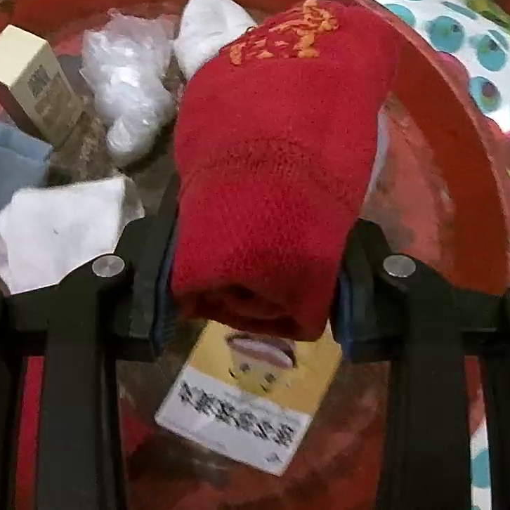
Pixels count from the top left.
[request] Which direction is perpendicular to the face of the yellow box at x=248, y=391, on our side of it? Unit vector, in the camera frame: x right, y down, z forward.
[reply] (0.03, -0.22, -0.97)
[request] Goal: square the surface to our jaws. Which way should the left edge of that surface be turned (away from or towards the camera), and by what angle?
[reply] turn it away from the camera by 1°
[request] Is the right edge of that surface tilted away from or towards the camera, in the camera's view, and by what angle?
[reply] away by 1°
